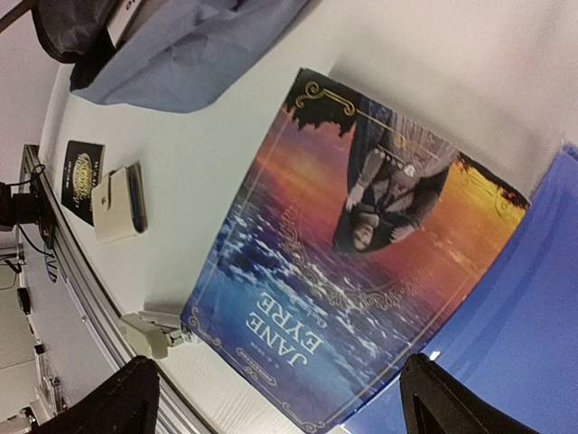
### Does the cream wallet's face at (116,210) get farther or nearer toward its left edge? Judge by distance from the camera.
Farther.

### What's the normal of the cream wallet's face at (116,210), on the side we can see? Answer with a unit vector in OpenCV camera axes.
[-0.51, 0.06, -0.86]

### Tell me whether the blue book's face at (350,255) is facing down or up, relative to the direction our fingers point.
Up.

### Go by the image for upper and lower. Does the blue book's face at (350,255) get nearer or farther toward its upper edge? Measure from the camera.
Nearer.

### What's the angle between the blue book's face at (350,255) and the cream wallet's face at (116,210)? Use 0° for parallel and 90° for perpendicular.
2°.

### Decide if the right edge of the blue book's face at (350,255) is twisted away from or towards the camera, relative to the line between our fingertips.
Towards.

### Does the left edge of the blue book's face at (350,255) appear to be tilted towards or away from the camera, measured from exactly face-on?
Away.

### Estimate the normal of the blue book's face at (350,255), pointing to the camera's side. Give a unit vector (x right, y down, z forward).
[-0.48, 0.08, -0.87]

